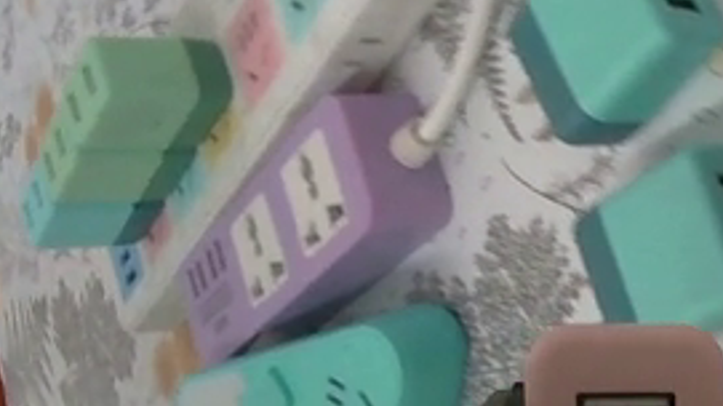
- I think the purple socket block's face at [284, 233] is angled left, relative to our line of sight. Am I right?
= yes
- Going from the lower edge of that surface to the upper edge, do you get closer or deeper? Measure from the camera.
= closer
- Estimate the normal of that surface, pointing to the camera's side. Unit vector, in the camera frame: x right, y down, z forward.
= (-0.86, 0.07, -0.51)
